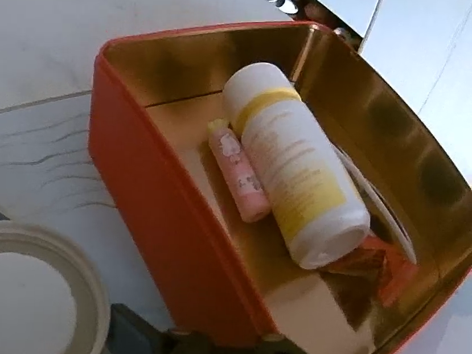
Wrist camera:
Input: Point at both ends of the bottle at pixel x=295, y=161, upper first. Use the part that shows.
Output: x=239, y=70 and x=341, y=257
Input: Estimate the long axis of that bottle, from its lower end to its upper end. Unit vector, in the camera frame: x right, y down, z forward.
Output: [-0.37, -0.77, 0.52]
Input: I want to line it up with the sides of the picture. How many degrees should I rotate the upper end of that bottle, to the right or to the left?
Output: turn it right by 29 degrees
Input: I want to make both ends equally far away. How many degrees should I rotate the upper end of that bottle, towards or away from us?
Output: turn it towards us by 31 degrees
